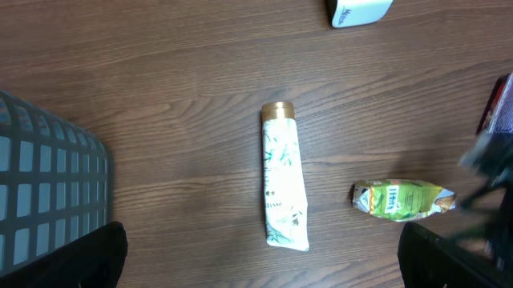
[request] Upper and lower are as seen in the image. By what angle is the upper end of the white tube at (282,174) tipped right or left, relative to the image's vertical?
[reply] 4 deg left.
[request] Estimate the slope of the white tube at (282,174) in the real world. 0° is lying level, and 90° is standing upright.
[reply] 1 deg.
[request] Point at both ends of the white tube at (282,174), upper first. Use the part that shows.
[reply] (277,102) and (288,251)
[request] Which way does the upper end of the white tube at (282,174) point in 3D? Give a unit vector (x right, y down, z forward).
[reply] x=-0.06, y=-0.99, z=0.15
